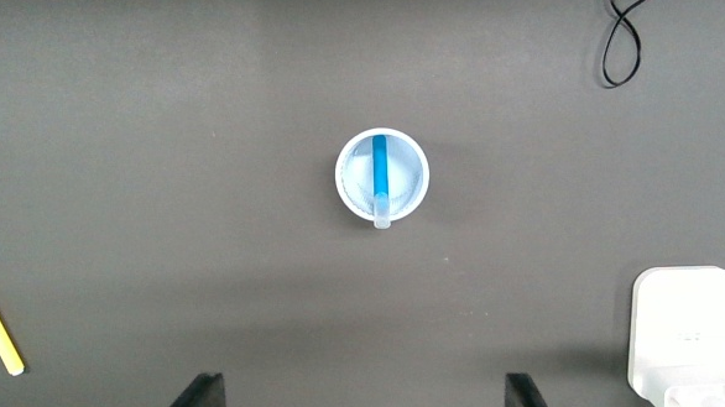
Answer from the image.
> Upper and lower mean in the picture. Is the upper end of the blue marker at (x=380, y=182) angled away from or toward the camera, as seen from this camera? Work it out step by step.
Ends: upper (x=378, y=135); lower (x=382, y=228)
Axis, lower to upper (right, down, forward): x=-0.02, y=-0.92, z=0.39
Result: Away from the camera.
